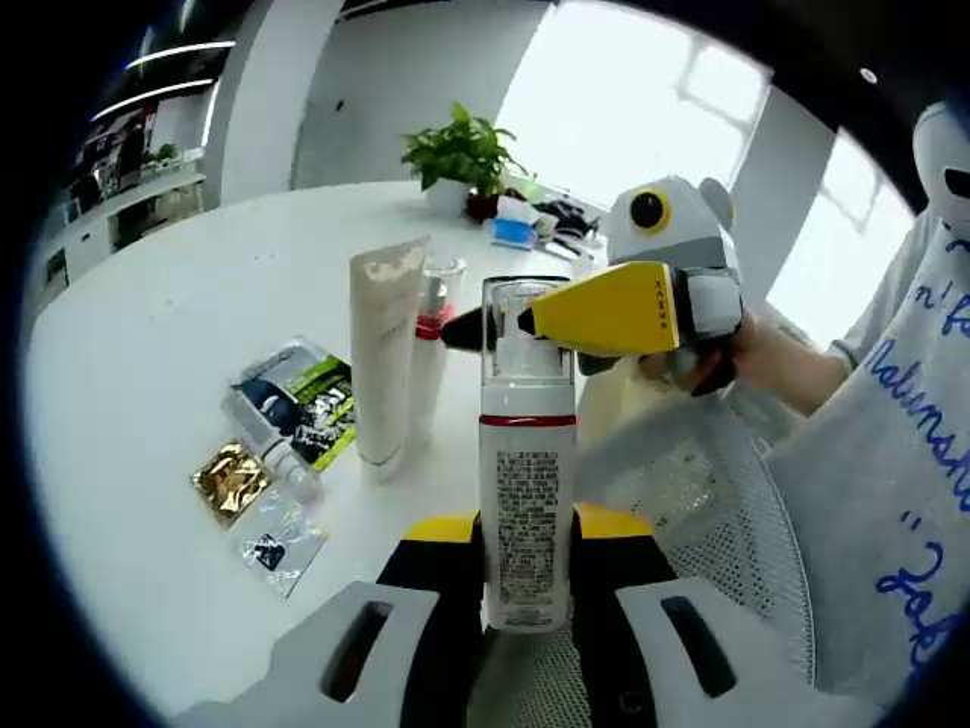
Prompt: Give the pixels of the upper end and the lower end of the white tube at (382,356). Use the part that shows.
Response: (394,233) and (383,480)

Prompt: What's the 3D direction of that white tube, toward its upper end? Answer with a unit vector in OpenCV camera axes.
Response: [0.22, -0.80, -0.55]

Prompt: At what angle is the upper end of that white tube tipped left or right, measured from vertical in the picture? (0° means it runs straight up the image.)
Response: Right by 2°

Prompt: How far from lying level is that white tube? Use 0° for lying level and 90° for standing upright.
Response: 86°

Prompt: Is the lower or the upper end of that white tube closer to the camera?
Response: Upper

